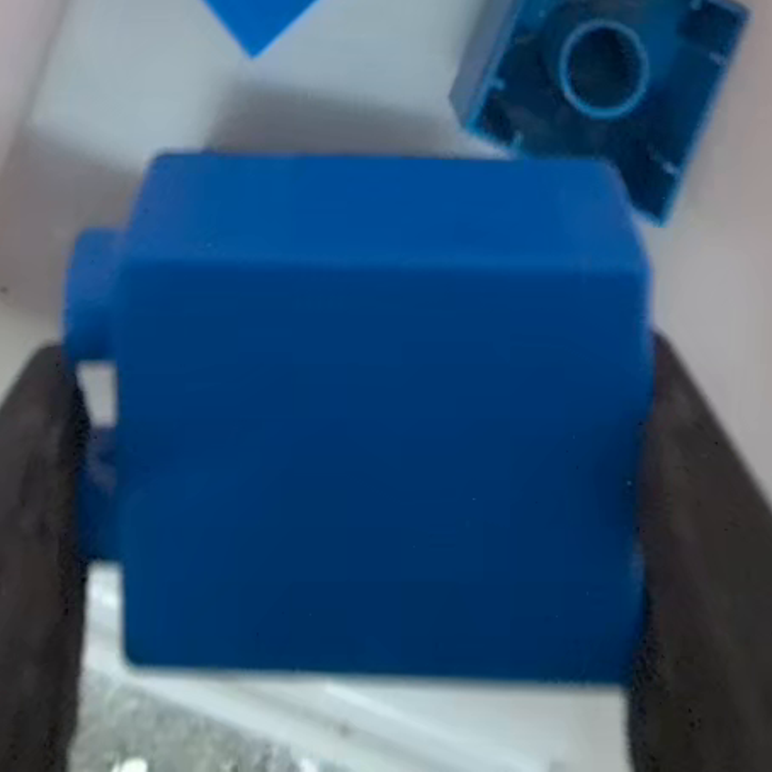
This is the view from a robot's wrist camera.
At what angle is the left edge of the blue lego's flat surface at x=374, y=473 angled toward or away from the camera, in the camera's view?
1 degree toward
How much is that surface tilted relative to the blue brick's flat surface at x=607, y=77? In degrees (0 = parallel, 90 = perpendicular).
10 degrees
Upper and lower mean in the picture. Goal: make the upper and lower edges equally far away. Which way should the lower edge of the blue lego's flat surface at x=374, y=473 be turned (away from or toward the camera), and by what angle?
turn it 32 degrees toward the camera
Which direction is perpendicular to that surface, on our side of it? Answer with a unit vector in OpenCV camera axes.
x=0.03, y=0.49, z=-0.87
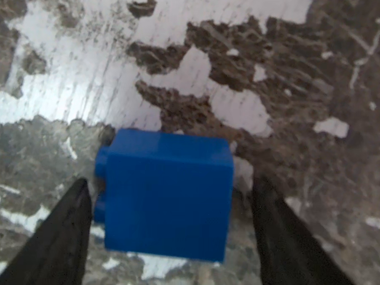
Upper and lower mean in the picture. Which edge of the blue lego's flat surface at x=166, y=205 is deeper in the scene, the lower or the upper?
lower
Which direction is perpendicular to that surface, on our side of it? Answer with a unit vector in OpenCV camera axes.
x=0.02, y=0.47, z=-0.88
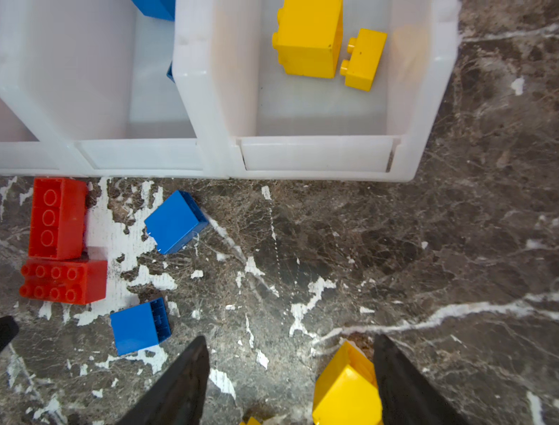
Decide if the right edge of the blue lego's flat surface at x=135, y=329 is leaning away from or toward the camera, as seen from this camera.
toward
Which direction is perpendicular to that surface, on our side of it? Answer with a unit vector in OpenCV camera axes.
x=-0.22, y=-0.05, z=-0.97
